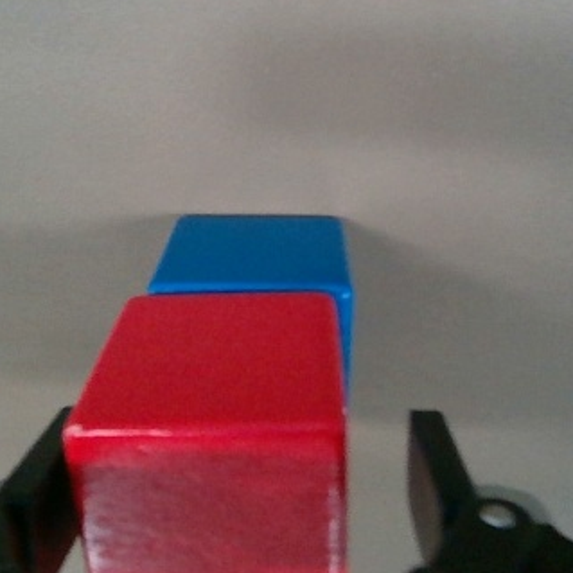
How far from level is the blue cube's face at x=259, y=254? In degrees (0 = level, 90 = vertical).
89°
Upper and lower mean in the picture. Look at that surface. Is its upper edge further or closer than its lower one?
Further
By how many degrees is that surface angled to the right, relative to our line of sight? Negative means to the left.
-2
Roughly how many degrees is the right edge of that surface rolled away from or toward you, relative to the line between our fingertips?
Away by 1°
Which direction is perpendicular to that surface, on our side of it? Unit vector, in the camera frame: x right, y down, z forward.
(0.00, -0.89, -0.46)
